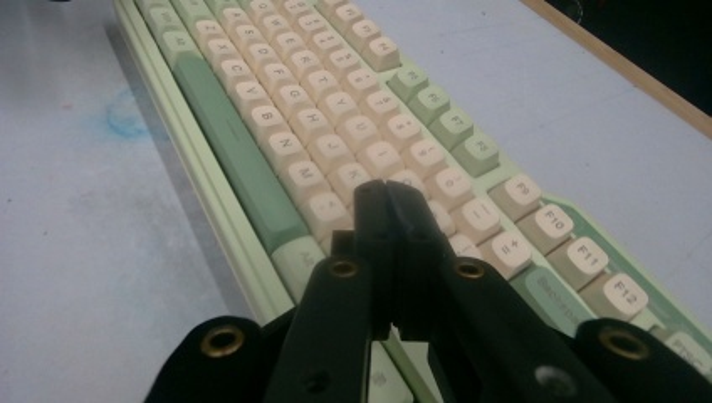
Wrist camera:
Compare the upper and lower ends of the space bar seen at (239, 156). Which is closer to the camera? Lower
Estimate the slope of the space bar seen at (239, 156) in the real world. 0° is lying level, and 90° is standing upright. 0 degrees
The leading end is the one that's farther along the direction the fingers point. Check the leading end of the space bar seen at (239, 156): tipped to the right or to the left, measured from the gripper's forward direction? Left
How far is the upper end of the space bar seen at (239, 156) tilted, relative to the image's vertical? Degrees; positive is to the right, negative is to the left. -29
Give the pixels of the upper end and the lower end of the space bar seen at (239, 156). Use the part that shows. (183, 56) and (289, 244)
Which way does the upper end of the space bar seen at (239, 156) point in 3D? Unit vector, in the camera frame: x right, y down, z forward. (-0.53, -0.75, 0.41)
